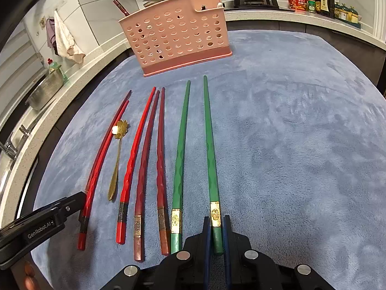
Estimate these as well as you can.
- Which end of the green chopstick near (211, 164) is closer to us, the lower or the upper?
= The lower end
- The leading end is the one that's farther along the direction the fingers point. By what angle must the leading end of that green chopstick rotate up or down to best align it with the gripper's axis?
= Turn it down by 46 degrees
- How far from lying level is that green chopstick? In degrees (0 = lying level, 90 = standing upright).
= 1 degree
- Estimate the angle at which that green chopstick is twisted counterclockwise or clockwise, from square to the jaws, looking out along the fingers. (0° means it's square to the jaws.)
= Counterclockwise by 7 degrees
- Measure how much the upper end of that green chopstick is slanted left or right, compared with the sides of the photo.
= Left by 4 degrees
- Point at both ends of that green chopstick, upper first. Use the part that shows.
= (205, 75) and (219, 254)
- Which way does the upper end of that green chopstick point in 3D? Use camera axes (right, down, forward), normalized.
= x=0.00, y=-0.75, z=0.66
